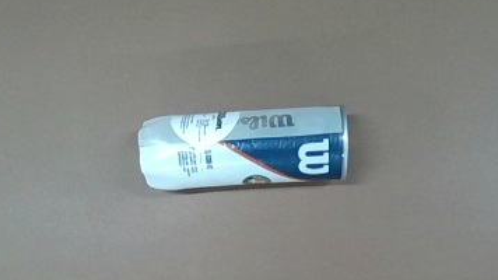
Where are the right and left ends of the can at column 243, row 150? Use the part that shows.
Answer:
column 347, row 142 and column 139, row 159
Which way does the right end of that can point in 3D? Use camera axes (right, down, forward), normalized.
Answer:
(0.99, -0.08, -0.07)
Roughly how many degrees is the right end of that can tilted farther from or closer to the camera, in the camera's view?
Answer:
Closer by 5 degrees
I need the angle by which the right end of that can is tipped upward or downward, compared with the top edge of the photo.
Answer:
Up by 5 degrees
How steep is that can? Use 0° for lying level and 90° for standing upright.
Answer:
1 degree
